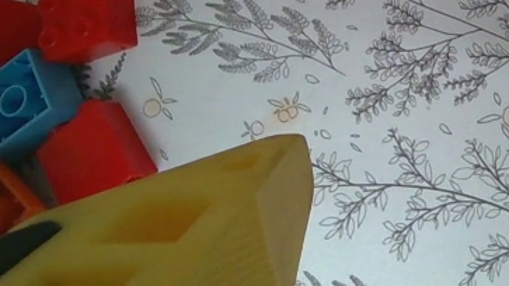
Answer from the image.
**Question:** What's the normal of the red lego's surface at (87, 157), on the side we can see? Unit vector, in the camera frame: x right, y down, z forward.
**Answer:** x=-0.48, y=0.02, z=-0.88

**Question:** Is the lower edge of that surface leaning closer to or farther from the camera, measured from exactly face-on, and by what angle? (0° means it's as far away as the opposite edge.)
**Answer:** 0 degrees

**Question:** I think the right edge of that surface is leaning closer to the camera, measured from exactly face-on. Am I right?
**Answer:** yes

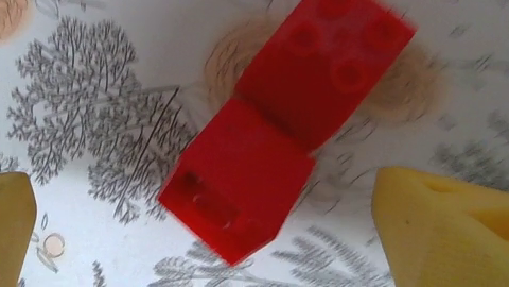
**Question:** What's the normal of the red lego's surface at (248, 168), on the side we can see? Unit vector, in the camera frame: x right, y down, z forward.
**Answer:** x=0.26, y=-0.35, z=-0.90

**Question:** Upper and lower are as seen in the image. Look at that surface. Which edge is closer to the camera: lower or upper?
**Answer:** the lower edge

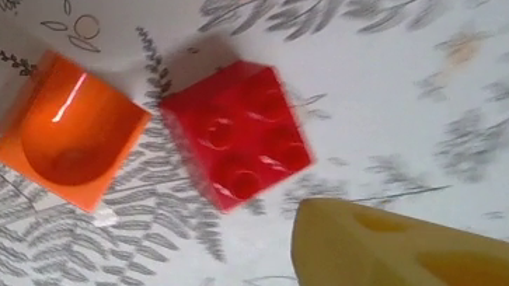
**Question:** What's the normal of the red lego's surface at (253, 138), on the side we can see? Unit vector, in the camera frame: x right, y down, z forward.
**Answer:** x=0.40, y=0.21, z=-0.89

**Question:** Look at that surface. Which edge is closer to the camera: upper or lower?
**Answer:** the upper edge

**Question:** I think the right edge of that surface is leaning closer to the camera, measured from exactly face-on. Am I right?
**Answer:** no

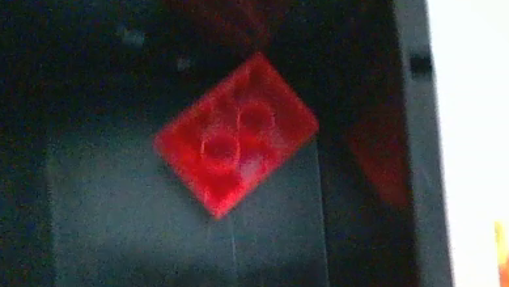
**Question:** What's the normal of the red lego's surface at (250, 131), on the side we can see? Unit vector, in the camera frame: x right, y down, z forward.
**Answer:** x=0.17, y=-0.14, z=-0.98

